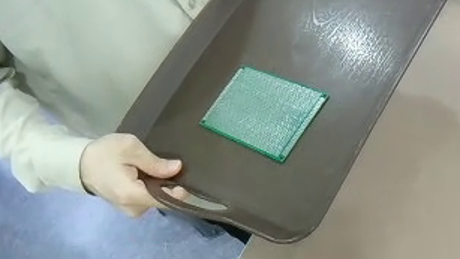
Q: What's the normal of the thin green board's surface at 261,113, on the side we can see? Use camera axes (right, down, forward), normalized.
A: x=-0.46, y=-0.54, z=-0.71
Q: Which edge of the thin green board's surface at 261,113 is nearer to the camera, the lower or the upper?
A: The lower edge.
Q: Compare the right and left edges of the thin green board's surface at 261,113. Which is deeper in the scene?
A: The left edge.
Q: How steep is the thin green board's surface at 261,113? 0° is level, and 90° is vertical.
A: 3°.
